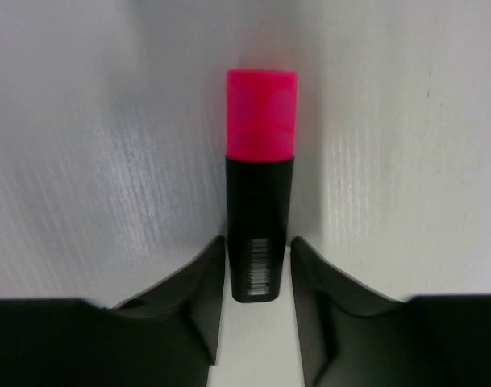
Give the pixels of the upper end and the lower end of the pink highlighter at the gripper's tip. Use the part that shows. <264, 70> and <254, 302>
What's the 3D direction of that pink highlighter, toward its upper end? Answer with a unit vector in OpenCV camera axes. [0.02, -0.92, -0.40]
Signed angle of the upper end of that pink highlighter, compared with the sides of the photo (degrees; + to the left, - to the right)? -3
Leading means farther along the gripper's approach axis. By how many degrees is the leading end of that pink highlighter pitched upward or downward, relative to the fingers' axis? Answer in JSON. {"direction": "up", "degrees": 65}
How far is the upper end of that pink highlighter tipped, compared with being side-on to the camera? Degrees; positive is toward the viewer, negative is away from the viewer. 26
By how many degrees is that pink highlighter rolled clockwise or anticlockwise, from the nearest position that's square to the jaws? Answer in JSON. {"direction": "clockwise", "degrees": 3}
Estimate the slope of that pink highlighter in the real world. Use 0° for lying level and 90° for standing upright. 1 deg
